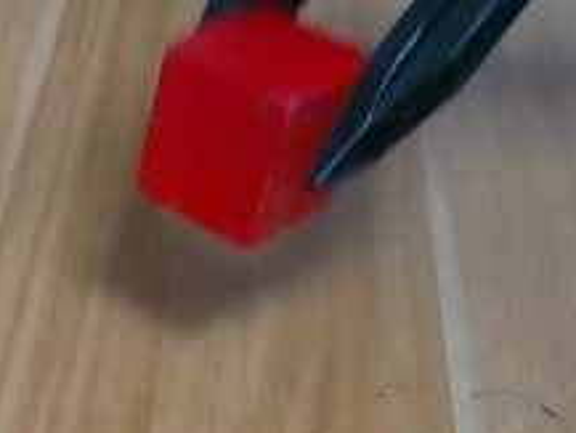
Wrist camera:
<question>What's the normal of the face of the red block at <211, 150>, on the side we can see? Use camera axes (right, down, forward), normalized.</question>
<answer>[-0.59, 0.22, -0.78]</answer>
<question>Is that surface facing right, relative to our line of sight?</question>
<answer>no</answer>
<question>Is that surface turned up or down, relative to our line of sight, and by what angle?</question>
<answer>down by 14 degrees</answer>
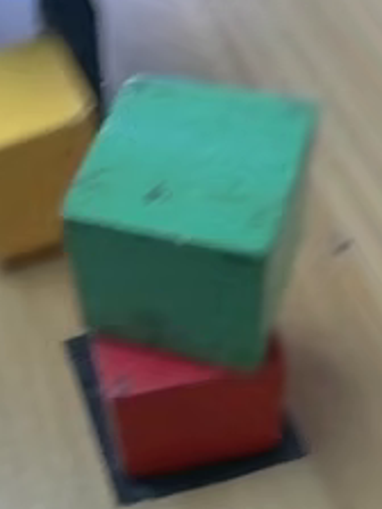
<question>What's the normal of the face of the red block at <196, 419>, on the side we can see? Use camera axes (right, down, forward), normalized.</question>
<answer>[0.23, 0.70, -0.68]</answer>
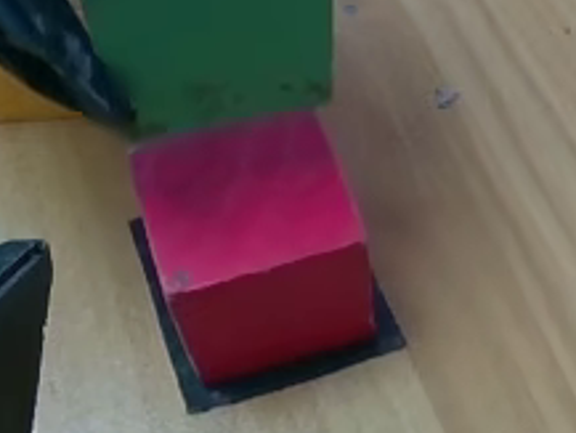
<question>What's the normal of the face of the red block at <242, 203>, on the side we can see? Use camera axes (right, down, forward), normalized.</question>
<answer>[-0.06, -0.51, -0.86]</answer>
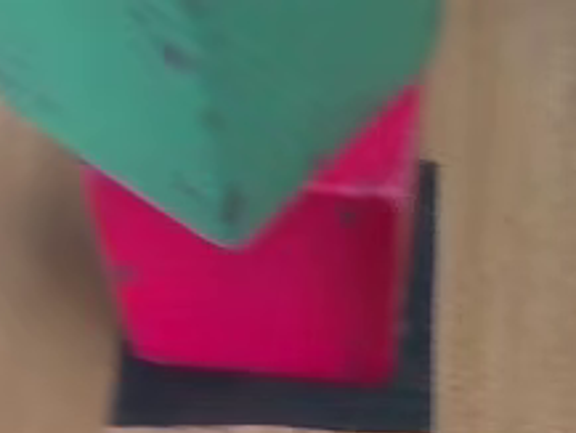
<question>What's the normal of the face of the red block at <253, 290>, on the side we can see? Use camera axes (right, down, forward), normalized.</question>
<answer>[-0.15, 0.73, -0.67]</answer>
